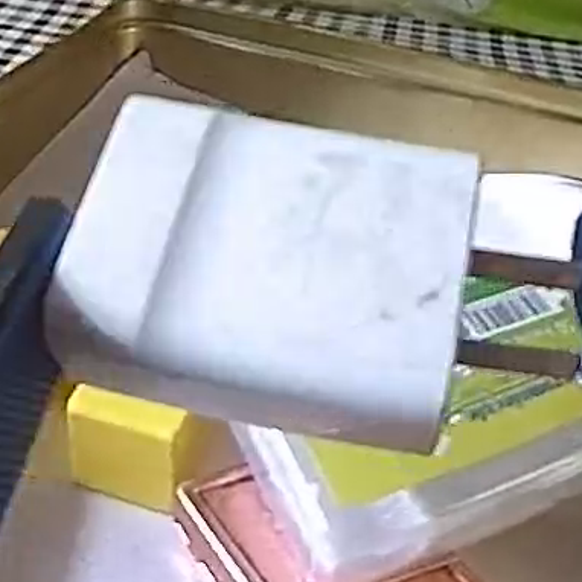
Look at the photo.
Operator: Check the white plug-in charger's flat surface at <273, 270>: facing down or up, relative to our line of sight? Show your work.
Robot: Normal (right, down, forward): x=-0.03, y=-0.39, z=-0.92
Result: Up
